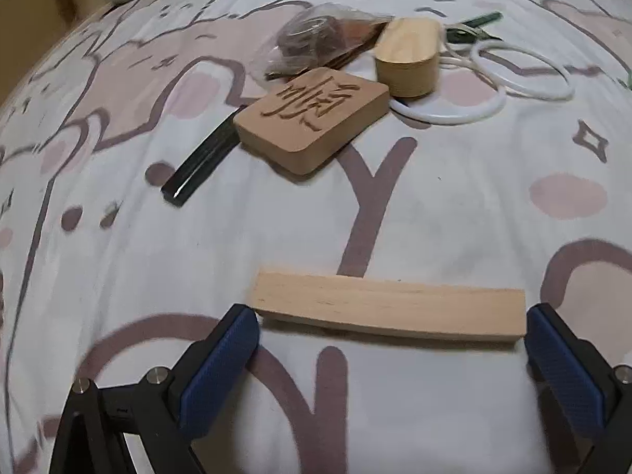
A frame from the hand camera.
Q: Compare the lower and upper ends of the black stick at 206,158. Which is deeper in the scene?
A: Upper
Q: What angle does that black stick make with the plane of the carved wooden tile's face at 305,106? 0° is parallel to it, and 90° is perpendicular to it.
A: 4 degrees
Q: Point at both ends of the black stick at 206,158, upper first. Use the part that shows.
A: 246,115 and 168,203
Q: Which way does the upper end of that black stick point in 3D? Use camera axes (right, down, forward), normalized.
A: (0.49, -0.79, 0.36)
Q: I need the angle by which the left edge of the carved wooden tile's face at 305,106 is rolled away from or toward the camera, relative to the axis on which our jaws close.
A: Away by 2 degrees
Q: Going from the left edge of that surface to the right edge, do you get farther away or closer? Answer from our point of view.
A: Closer
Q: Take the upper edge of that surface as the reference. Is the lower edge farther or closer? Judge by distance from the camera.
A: Closer
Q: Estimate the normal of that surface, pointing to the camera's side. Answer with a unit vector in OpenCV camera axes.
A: (-0.21, -0.57, -0.80)
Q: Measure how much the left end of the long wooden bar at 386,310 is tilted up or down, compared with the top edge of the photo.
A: Up by 6 degrees
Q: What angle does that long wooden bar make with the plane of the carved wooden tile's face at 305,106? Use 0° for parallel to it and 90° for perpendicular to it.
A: 1 degree
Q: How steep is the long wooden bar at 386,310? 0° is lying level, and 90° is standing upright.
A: 2 degrees
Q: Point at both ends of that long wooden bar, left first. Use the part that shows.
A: 248,288 and 525,319
